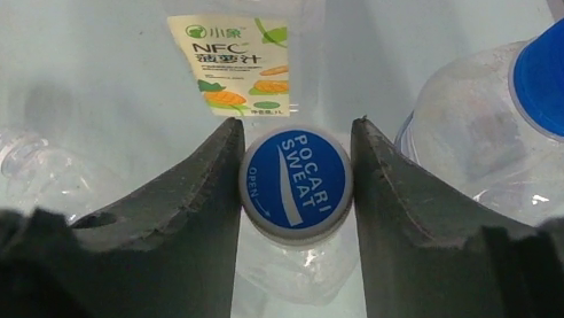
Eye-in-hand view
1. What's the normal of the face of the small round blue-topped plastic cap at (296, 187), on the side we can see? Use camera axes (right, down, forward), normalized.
x=0.00, y=-0.39, z=-0.92
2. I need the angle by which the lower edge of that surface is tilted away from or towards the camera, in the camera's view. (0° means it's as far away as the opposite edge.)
20 deg towards
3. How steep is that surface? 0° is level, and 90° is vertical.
11 deg
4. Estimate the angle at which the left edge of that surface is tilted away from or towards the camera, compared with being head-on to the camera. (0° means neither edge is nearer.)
1 deg towards
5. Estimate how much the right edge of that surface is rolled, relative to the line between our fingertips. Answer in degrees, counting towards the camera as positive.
-2
